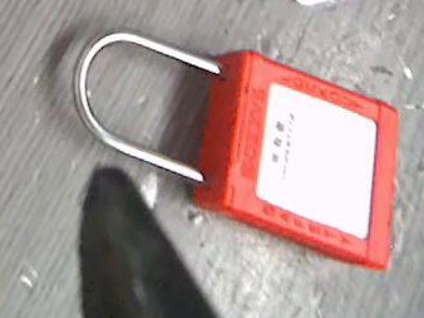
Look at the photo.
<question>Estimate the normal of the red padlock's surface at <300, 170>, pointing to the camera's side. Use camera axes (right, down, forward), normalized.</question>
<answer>(0.43, -0.01, -0.90)</answer>
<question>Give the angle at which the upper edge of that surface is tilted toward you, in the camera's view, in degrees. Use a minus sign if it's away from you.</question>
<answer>-1</answer>
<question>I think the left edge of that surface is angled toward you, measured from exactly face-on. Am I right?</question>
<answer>Yes.</answer>
